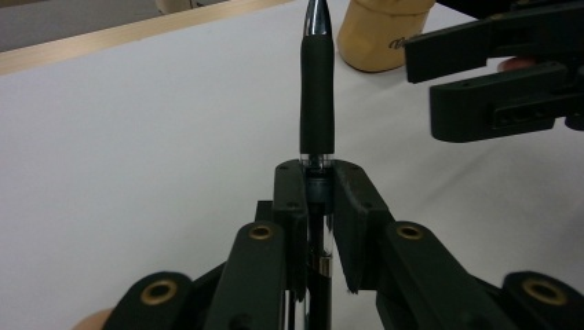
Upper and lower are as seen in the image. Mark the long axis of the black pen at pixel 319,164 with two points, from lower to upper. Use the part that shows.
321,329 and 316,0

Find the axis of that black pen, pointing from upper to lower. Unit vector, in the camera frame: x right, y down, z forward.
[0.02, 1.00, 0.03]

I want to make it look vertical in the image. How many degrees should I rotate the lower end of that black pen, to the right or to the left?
Turn it left by 1°

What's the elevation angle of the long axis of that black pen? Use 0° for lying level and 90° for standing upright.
42°

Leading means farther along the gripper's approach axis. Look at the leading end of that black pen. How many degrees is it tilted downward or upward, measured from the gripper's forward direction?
Up by 74°

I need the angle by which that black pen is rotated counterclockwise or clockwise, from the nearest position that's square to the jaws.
CCW by 1°

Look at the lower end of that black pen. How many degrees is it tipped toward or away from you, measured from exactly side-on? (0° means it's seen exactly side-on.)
Away by 2°

